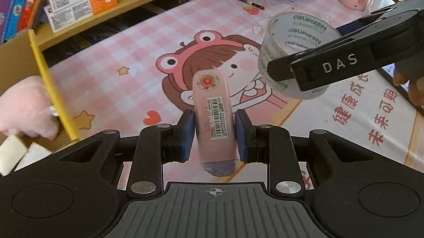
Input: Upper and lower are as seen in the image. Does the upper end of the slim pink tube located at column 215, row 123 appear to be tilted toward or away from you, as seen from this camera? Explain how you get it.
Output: Ends: upper column 206, row 69; lower column 224, row 177
Axis, lower to upper (right, down, forward): [-0.15, -0.93, 0.33]
Result: Away.
